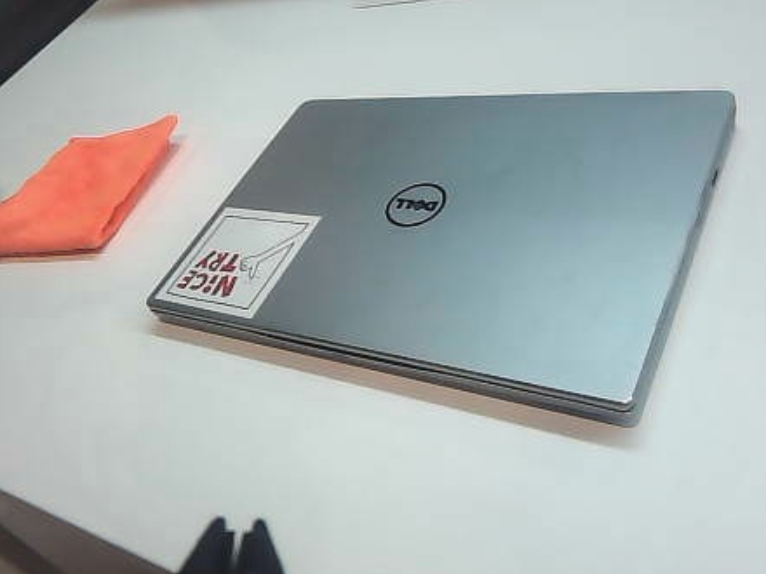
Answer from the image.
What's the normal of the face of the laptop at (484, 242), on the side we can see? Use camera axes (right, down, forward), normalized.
[-0.33, -0.66, -0.67]
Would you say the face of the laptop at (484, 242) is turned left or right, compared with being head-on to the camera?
left
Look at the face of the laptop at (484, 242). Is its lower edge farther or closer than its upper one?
closer
